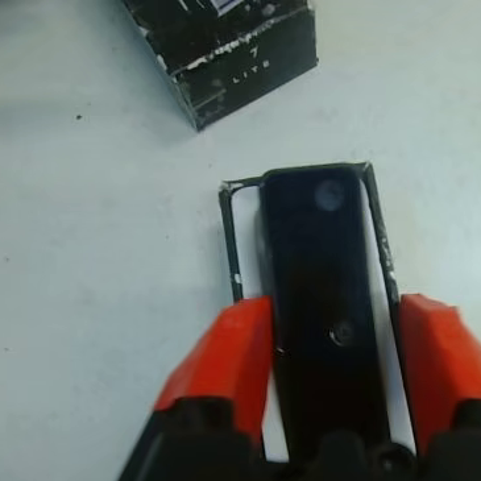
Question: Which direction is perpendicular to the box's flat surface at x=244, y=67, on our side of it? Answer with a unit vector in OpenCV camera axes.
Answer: [0.48, 0.75, -0.45]

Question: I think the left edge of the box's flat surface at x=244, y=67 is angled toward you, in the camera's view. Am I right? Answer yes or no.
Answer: yes

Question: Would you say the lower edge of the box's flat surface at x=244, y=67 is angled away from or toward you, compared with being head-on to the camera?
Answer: away

